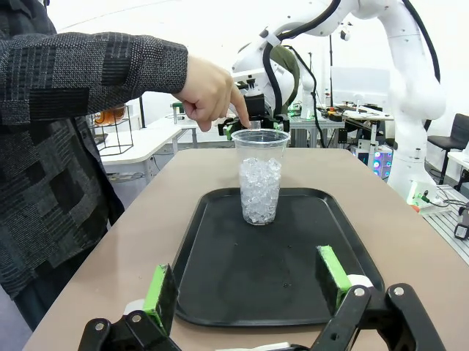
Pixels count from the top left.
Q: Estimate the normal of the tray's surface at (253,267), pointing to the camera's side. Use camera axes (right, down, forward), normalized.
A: [-0.04, -0.93, -0.36]
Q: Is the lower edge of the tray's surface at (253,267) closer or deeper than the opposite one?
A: Closer
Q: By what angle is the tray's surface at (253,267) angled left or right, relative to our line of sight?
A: 0°
